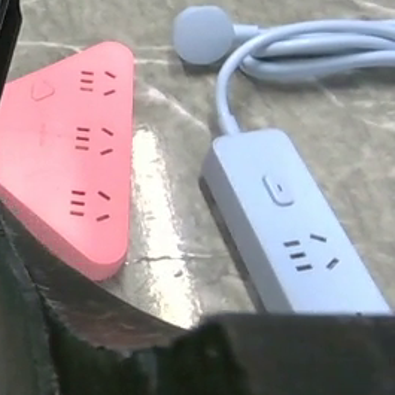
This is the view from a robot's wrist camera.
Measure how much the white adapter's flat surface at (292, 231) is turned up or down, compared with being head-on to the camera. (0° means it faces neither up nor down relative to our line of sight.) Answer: 27° up.
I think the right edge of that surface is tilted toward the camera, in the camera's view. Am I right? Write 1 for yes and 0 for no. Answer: 0
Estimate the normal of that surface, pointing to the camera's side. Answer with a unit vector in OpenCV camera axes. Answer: [0.25, -0.46, -0.85]
